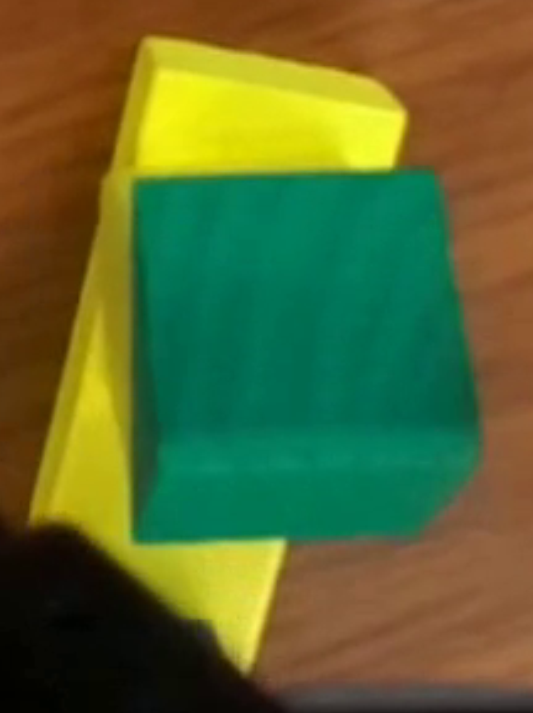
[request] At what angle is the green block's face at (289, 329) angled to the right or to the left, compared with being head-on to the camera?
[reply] Right by 7 degrees
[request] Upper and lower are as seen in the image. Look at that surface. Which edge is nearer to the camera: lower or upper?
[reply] Lower
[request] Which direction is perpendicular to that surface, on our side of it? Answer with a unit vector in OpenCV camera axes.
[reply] (0.10, -0.46, -0.88)
